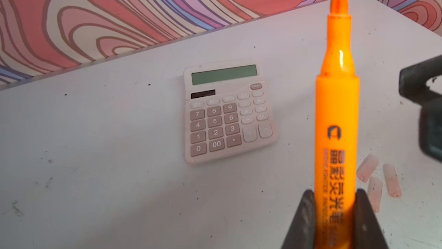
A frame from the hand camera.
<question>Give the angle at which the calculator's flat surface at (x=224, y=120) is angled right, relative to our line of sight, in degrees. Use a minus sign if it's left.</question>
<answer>-10</answer>
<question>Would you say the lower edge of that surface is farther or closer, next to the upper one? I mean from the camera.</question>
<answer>Closer.</answer>
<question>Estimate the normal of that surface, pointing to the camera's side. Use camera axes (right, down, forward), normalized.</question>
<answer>x=-0.16, y=-0.50, z=-0.85</answer>
